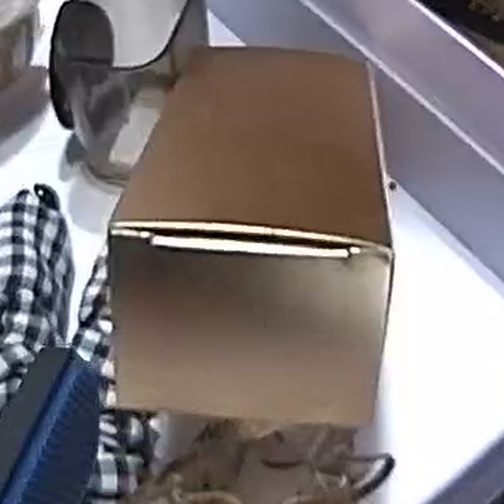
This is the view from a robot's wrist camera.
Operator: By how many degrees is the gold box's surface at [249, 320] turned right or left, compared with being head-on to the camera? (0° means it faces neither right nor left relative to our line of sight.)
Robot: left by 6 deg
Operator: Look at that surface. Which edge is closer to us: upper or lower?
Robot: the upper edge
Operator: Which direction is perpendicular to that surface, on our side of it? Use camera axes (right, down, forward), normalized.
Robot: (-0.10, 0.43, -0.90)
